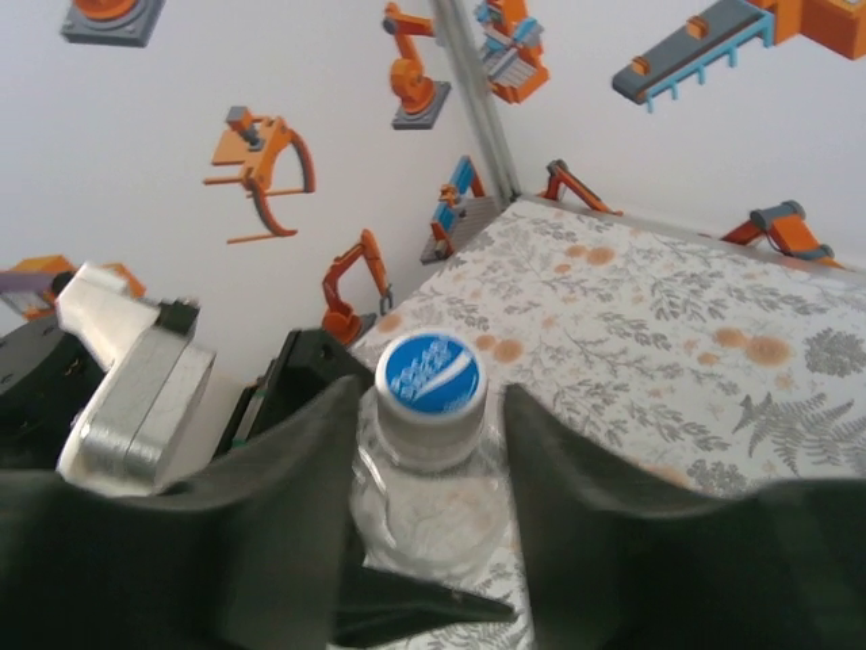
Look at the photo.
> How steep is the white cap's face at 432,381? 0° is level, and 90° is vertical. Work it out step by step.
Normal (right, down, forward): (0.02, -0.54, -0.84)
Up: (-0.36, -0.68, -0.64)
Result: 27 degrees
